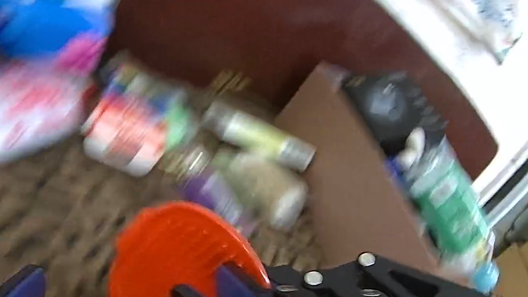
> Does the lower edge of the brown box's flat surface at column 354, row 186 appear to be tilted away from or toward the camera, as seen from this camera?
Toward the camera
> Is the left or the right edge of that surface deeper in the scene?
The left edge
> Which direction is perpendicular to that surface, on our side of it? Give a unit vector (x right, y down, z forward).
[-0.77, -0.25, -0.58]
